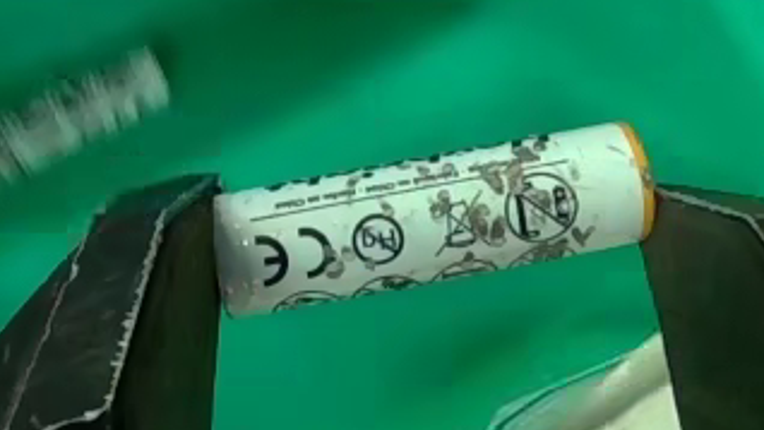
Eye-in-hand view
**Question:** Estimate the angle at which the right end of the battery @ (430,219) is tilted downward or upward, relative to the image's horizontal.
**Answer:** Upward by 12°

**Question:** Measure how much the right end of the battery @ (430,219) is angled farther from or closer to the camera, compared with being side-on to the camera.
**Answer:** Farther from the camera by 7°

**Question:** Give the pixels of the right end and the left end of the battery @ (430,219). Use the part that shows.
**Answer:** (649,173) and (216,264)

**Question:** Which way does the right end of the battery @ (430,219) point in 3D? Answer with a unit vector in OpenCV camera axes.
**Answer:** [0.98, -0.21, 0.06]

